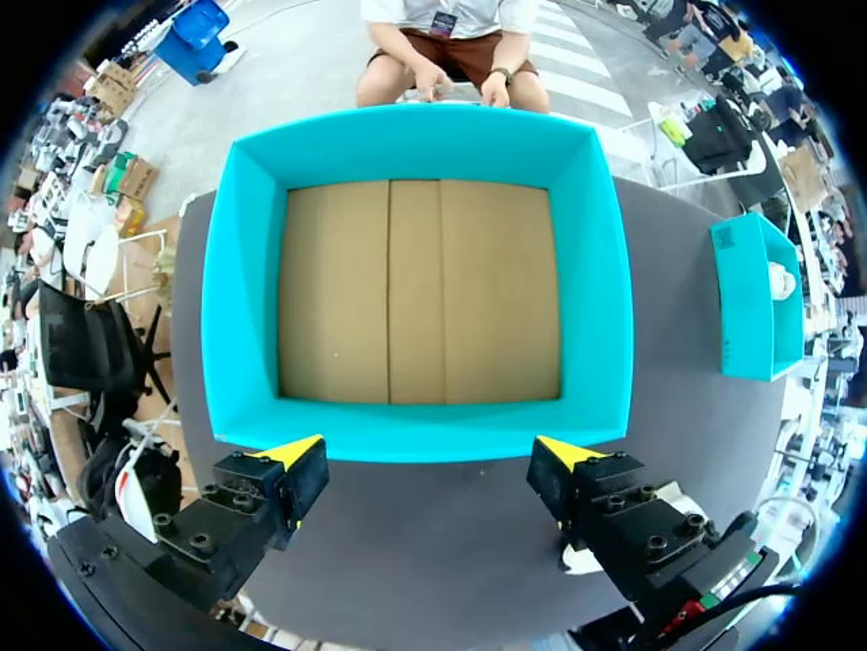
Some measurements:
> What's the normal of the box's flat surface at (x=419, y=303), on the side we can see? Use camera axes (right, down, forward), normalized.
x=0.02, y=-0.01, z=-1.00
